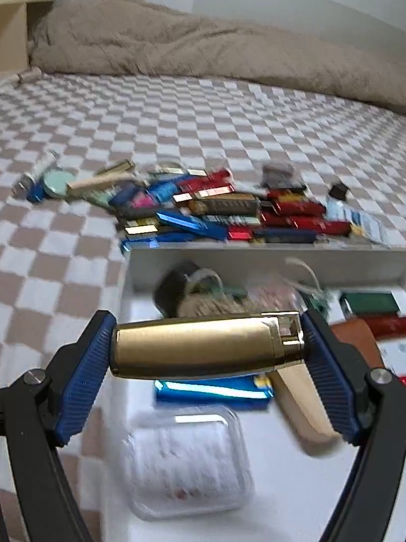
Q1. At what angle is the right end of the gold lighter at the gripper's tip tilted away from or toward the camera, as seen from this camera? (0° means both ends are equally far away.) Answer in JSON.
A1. {"direction": "away", "degrees": 1}

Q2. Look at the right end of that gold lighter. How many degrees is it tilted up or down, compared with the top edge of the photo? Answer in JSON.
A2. {"direction": "up", "degrees": 4}

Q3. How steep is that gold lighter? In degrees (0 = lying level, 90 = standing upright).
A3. 8°

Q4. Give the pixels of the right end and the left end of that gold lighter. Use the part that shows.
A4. (303, 339) and (110, 351)

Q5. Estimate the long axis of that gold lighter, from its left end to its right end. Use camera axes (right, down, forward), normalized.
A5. (1.00, -0.06, 0.02)

